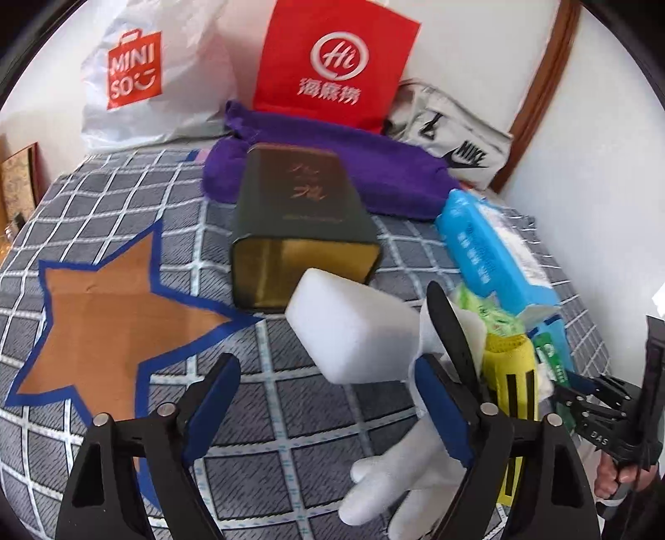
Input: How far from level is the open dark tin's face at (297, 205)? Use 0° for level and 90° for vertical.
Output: 2 degrees
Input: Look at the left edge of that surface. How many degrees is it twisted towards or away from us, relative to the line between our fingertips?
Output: towards by 13 degrees
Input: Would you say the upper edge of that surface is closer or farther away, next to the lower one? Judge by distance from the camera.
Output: farther away
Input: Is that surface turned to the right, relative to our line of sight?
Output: yes
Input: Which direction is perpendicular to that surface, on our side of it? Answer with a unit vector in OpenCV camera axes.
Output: [0.25, -0.65, -0.71]
